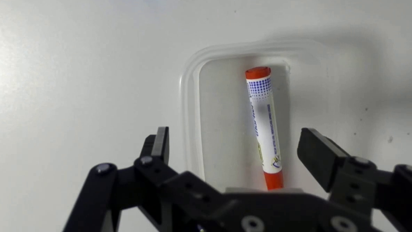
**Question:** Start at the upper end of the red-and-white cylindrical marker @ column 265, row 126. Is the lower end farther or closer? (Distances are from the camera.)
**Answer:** farther

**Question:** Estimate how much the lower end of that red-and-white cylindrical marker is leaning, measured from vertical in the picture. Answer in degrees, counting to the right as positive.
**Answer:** 8

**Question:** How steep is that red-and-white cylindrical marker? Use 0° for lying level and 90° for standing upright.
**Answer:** 2 degrees

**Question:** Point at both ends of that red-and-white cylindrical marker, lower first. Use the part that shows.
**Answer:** column 274, row 189 and column 256, row 67

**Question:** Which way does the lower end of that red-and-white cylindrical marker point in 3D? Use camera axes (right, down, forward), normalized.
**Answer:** x=0.20, y=0.92, z=0.34

